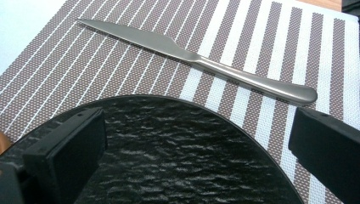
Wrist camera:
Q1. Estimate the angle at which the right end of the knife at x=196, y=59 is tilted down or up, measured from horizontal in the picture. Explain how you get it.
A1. Ends: right x=313, y=104; left x=78, y=14
Result: down by 21 deg

